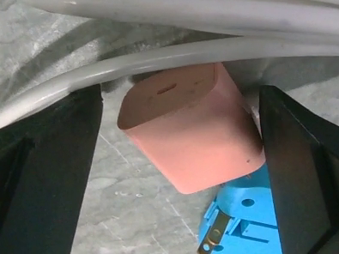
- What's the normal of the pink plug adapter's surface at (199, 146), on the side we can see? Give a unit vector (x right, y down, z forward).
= [-0.07, 0.70, -0.71]
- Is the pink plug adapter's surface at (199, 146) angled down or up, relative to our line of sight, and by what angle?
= 47° down
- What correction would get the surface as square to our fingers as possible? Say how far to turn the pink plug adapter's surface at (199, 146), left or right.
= turn it 1° right
